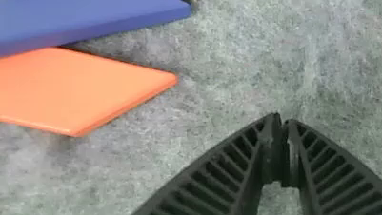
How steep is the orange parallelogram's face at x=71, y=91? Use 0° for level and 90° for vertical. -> 15°.
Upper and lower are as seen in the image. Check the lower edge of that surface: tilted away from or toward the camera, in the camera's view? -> Toward.
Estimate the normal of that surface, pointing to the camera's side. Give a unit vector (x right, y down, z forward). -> (0.03, -0.34, -0.94)
